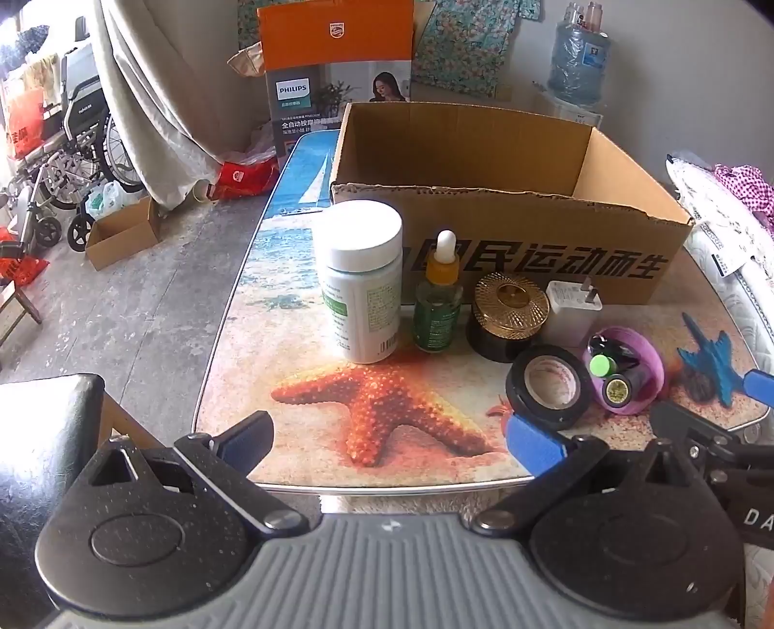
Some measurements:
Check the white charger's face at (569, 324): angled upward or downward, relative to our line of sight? down
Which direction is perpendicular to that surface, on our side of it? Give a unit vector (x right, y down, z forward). x=-0.06, y=0.74, z=-0.67
